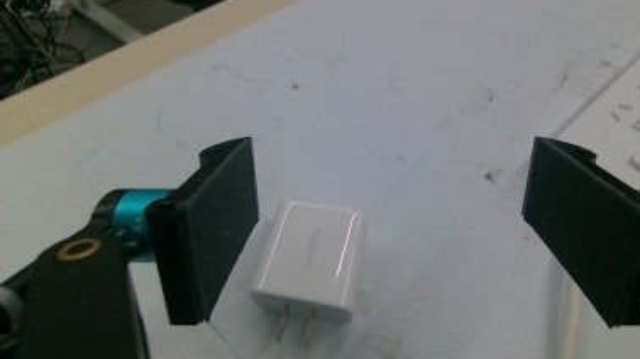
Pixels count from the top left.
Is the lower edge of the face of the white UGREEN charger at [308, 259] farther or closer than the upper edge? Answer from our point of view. closer
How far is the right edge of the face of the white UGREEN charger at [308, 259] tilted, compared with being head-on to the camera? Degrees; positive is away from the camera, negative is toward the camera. -3
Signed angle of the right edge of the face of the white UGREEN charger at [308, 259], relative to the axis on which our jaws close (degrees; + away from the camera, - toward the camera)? 4
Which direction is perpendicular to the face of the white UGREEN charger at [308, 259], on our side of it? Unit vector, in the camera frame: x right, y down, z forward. x=-0.01, y=-0.56, z=-0.83
